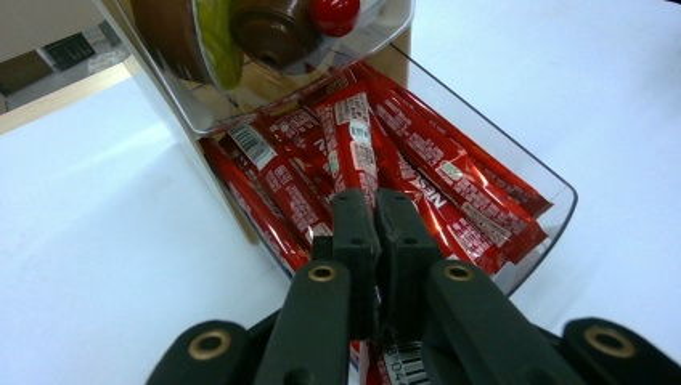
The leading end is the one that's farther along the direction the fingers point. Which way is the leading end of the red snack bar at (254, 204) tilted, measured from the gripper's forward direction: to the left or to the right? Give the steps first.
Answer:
Ends: upper (203, 139); lower (302, 265)
Axis, lower to upper (right, down, forward): x=-0.63, y=-0.67, z=0.39
Fingers: x=0.00, y=-0.30, z=0.95
Result: to the left
